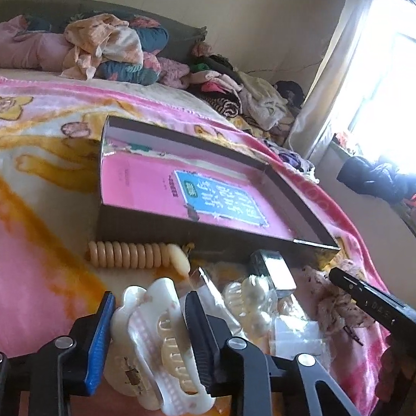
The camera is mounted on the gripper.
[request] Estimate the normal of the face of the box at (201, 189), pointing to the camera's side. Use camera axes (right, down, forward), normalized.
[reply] [0.43, -0.77, -0.48]
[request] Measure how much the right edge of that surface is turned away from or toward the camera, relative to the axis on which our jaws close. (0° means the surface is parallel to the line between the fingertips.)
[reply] Away by 16 degrees.
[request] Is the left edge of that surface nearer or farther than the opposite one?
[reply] Nearer.
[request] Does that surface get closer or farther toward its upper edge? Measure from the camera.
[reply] Farther.
